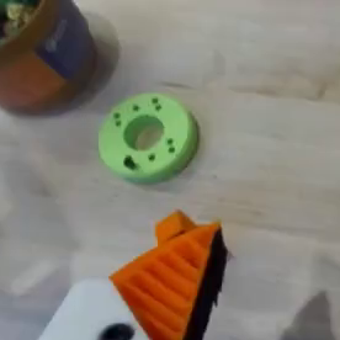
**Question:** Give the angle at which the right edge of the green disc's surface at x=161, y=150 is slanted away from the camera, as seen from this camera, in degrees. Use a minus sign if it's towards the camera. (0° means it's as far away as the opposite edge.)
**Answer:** -25

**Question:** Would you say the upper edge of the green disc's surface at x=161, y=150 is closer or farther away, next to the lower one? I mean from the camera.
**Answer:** farther away

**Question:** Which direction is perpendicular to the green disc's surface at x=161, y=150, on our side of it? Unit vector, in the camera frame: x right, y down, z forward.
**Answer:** [-0.37, -0.41, -0.84]

